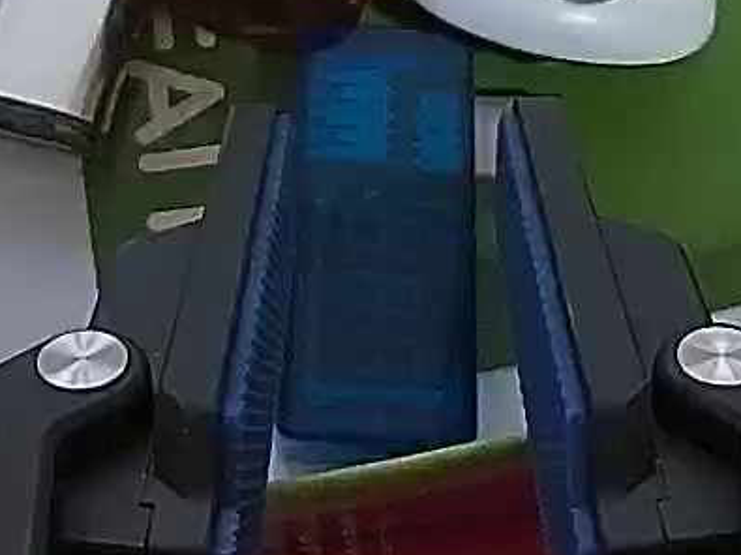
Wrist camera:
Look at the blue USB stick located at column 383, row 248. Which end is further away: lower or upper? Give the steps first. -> Ends: upper column 382, row 25; lower column 385, row 470
Axis, lower to upper (right, down, forward): [0.00, -0.96, 0.28]
Result: Upper.
